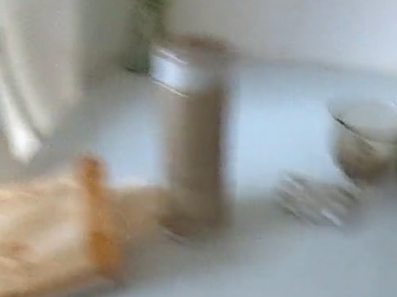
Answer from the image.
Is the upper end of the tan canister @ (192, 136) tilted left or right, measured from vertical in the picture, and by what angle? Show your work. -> Ends: upper (194, 36); lower (197, 236)
Result: 1° left.
